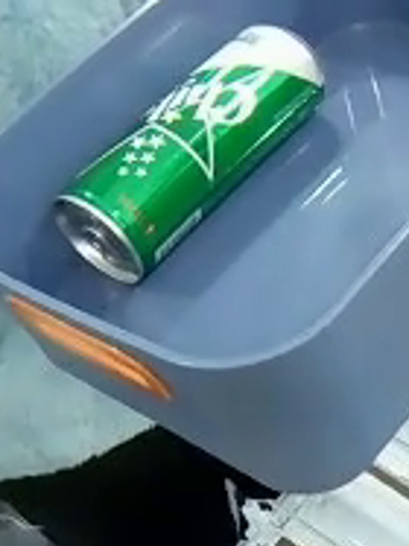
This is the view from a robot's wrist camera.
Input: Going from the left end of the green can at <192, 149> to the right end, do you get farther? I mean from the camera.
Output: Yep.
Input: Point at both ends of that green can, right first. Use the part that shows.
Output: <306, 45> and <84, 259>
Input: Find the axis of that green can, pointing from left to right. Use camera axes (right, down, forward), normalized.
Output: (0.63, -0.69, 0.36)
